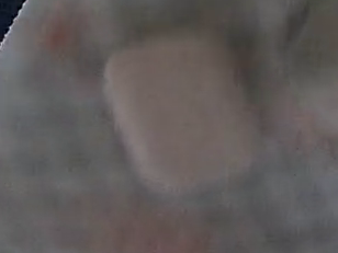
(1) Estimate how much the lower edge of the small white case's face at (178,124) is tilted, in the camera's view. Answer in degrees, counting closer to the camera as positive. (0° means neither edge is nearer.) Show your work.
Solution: Normal (right, down, forward): x=0.01, y=0.23, z=-0.97
Result: -13
